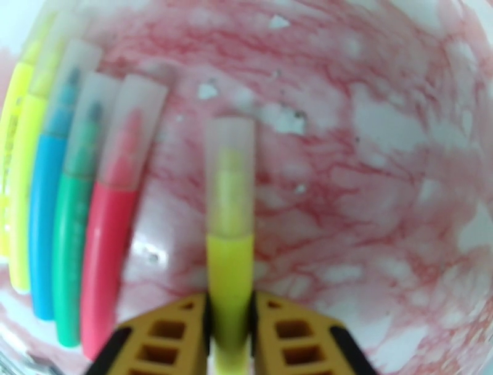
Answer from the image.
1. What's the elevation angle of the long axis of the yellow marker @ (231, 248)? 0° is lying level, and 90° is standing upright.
2 deg
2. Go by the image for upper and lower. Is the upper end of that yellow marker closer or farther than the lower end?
Closer
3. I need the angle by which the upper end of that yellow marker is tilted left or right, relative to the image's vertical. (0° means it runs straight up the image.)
Right by 1 deg
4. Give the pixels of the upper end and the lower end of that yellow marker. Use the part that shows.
(233, 116) and (229, 374)
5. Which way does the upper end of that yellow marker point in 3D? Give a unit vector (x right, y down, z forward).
x=0.02, y=-0.99, z=-0.14
